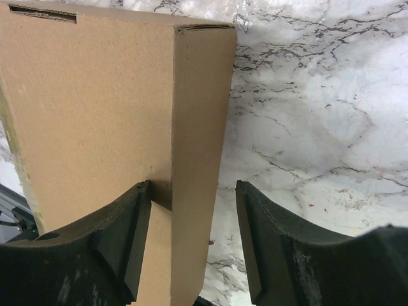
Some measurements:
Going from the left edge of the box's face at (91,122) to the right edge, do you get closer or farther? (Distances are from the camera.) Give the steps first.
Normal (right, down, forward): [-0.48, 0.38, -0.79]
Result: Closer.
